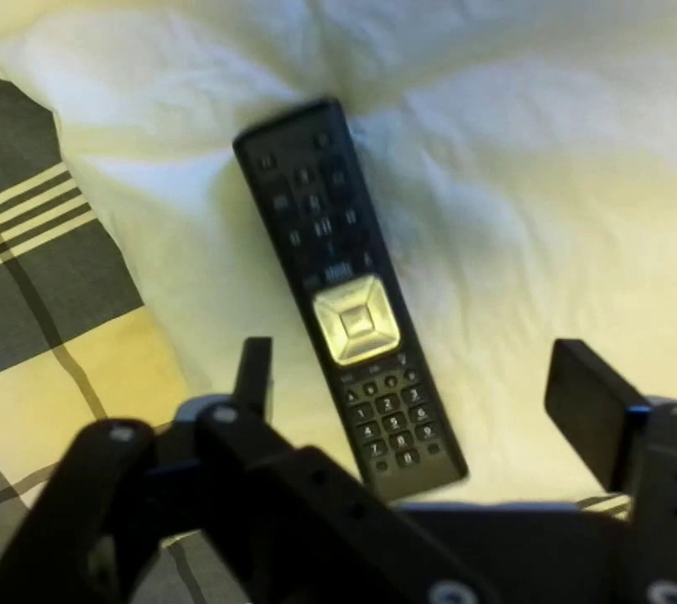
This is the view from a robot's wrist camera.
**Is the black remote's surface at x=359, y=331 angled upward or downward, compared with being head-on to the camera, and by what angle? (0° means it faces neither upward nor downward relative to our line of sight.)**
Down by 20 degrees

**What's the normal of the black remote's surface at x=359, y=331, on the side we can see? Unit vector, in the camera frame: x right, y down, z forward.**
[-0.01, 0.30, -0.95]

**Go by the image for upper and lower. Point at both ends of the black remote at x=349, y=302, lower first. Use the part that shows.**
x=424, y=491 and x=276, y=117

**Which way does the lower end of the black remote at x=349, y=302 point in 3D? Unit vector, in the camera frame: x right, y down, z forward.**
[0.36, 0.89, 0.27]

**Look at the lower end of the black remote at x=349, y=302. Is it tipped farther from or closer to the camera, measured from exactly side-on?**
Farther

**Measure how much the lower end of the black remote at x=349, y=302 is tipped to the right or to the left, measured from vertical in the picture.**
Right by 22 degrees

